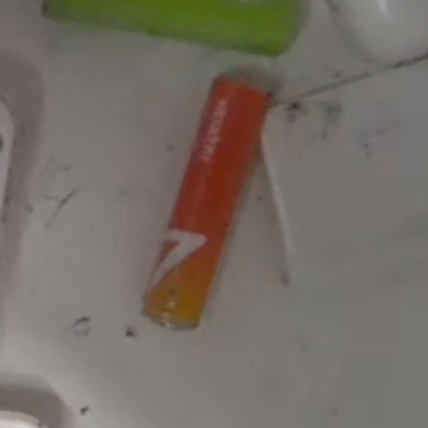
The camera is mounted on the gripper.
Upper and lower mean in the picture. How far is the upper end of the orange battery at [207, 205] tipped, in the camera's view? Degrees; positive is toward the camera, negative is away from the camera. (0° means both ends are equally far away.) -7
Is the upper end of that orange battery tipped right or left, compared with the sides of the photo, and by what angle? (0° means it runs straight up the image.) right by 18°
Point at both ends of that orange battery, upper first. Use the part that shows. [248, 77] and [167, 326]
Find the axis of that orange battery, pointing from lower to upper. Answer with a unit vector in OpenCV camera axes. x=0.28, y=-0.95, z=0.11
